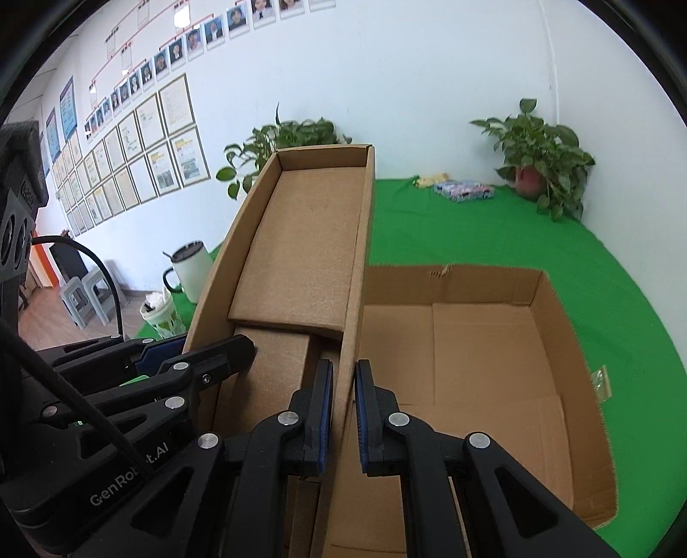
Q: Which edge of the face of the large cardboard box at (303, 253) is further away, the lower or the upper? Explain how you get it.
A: Normal (right, down, forward): x=-0.12, y=-0.52, z=-0.84
Result: The upper edge.
